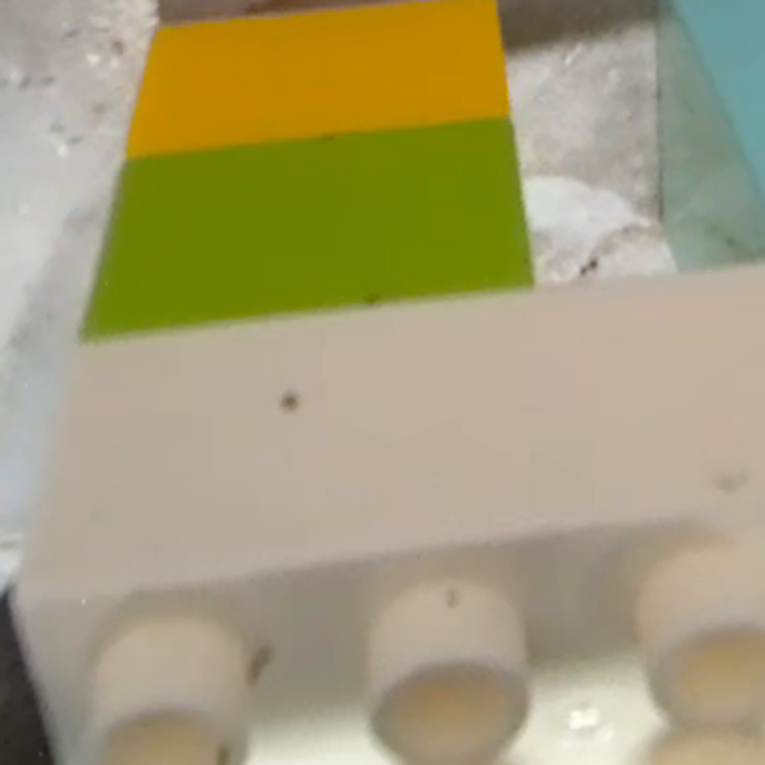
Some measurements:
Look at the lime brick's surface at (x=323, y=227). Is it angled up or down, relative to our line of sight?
Up.

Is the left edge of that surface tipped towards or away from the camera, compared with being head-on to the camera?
Away from the camera.

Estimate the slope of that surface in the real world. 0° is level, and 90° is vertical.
89°.

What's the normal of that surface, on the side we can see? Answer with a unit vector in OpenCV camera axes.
x=-0.11, y=-0.69, z=-0.71

